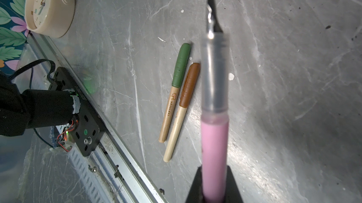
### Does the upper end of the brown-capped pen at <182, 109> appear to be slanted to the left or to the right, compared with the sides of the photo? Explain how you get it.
Ends: upper <196, 62>; lower <166, 162>
Result: right

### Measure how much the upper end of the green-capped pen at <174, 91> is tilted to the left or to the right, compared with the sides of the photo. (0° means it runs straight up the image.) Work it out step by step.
Ends: upper <186, 43>; lower <161, 142>
Result: 14 degrees right

